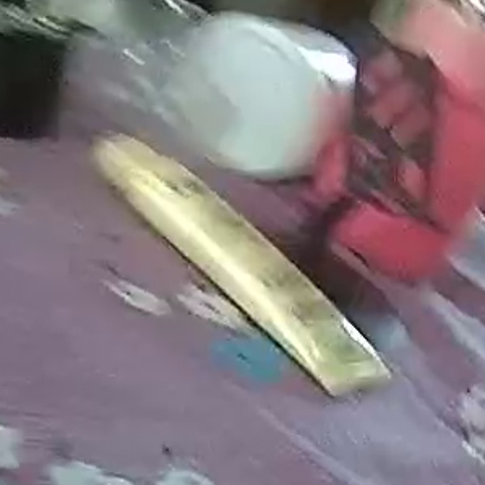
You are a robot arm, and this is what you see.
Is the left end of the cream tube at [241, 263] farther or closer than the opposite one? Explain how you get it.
Ends: left [99, 141]; right [372, 397]
Axis, right to left (right, down, forward): [-0.68, -0.62, 0.38]
Result: farther
